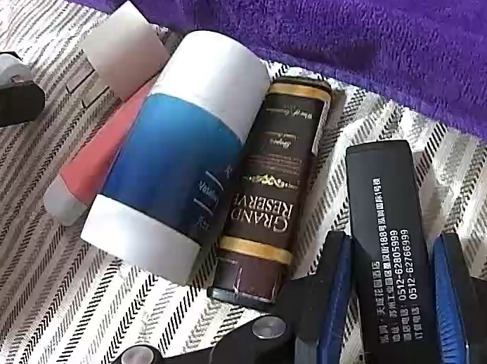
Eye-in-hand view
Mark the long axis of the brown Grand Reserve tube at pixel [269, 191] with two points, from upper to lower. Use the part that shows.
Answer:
[301, 75] and [243, 307]
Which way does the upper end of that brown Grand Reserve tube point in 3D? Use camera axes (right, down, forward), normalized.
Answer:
x=0.26, y=-0.92, z=0.29
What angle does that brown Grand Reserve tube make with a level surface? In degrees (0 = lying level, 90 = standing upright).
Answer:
1°
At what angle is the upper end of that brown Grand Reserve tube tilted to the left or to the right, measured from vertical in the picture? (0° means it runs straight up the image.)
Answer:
14° to the right
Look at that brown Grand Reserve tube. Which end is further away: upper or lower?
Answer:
The upper end
